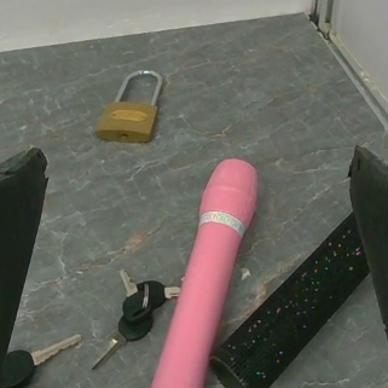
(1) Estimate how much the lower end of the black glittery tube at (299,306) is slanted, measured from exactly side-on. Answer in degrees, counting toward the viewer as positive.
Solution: 26
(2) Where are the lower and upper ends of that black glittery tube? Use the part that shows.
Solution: (223,383) and (371,232)
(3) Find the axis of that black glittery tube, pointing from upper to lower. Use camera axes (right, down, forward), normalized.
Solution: x=-0.74, y=0.54, z=-0.41
